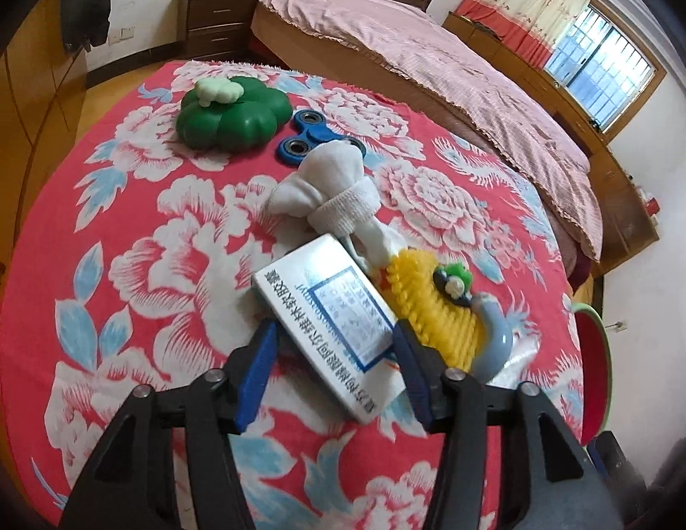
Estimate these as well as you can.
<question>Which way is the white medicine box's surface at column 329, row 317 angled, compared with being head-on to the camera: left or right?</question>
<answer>right</answer>
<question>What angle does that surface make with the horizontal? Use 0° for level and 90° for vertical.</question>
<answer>3 degrees</answer>
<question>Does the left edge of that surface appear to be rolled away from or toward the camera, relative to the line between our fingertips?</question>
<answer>toward</answer>
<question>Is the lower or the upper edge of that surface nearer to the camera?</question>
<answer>lower</answer>
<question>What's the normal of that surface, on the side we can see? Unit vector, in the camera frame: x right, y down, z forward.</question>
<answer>x=0.30, y=-0.38, z=-0.87</answer>
